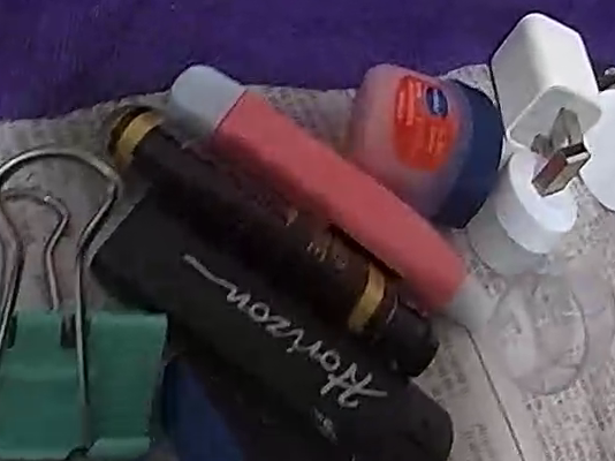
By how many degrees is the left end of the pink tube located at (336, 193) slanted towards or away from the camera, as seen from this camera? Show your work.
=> Ends: left (176, 80); right (487, 313)
Axis, right to left (right, down, forward): (-0.81, -0.58, -0.07)
Result: 5° towards
